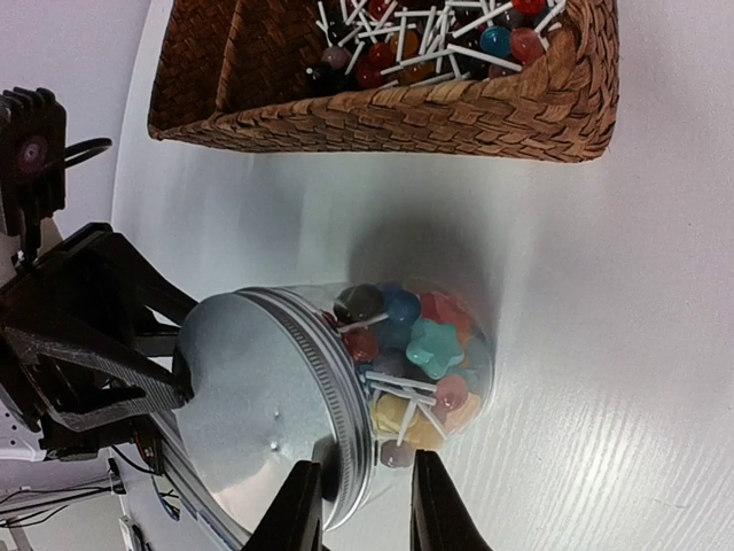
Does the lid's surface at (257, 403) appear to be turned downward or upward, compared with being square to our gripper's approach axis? up
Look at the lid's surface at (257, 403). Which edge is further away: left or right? left
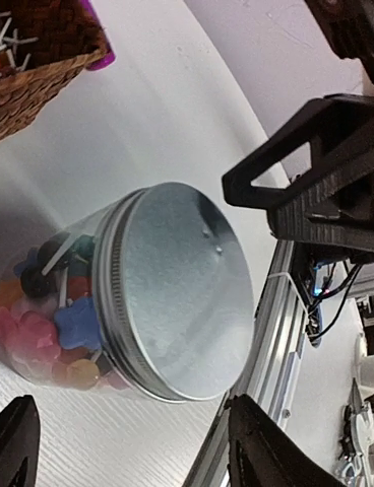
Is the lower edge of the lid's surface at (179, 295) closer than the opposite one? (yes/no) yes
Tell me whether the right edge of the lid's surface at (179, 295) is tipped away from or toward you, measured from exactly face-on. away
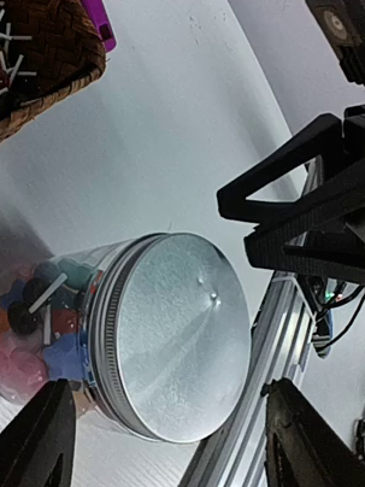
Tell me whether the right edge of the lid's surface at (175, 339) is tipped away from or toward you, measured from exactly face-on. away
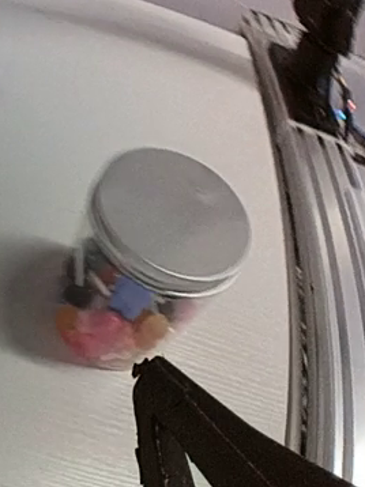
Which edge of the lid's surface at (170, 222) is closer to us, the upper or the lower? lower
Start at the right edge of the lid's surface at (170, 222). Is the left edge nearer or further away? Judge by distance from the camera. nearer
